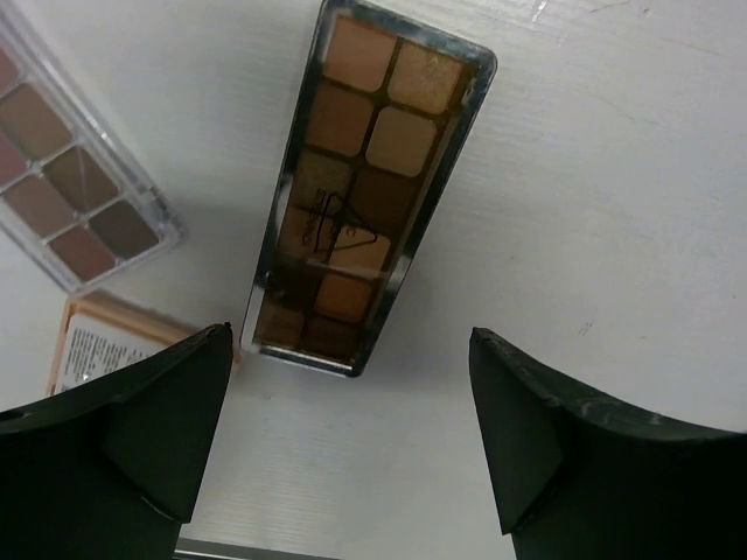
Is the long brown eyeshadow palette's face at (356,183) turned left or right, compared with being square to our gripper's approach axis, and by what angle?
0°.
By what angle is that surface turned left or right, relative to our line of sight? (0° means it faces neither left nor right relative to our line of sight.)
2° left.
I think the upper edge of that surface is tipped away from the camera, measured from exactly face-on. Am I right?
No.
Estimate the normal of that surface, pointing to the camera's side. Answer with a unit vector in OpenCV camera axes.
(0.00, 0.51, -0.86)
